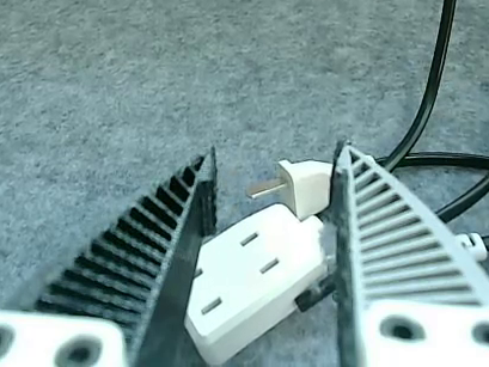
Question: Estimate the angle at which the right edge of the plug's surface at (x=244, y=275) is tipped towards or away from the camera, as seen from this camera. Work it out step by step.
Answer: Normal (right, down, forward): x=-0.07, y=-0.60, z=-0.80
Result: towards by 4°

